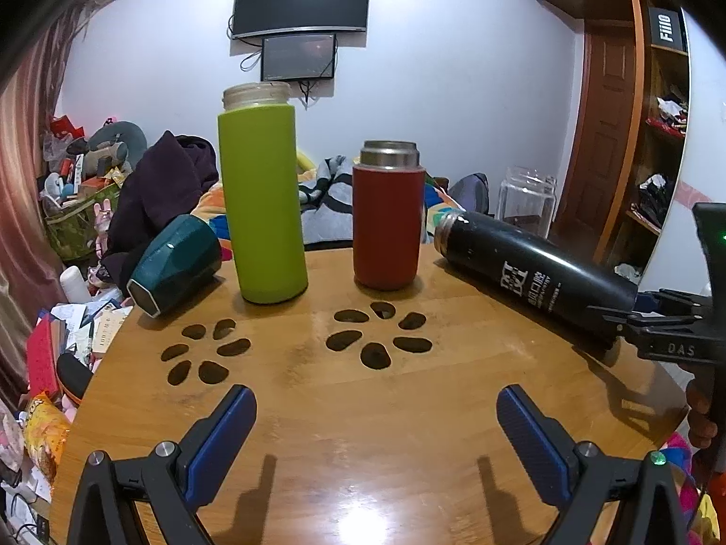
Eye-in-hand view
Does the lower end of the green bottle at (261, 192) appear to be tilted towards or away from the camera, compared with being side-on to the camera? Away from the camera.
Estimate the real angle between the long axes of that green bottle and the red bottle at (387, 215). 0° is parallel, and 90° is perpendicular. 4°.
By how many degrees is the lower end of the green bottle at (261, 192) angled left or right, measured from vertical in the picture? 5° right.
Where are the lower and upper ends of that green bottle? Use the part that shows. (275, 303) and (258, 82)
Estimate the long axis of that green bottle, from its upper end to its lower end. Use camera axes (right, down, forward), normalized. x=-0.02, y=0.88, z=0.47
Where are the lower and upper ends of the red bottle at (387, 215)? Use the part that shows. (388, 290) and (387, 140)
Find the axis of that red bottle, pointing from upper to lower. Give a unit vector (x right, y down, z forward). x=0.05, y=0.88, z=0.48
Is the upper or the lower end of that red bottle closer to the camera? The upper end.
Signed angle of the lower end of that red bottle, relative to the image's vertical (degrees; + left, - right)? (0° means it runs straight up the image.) 0
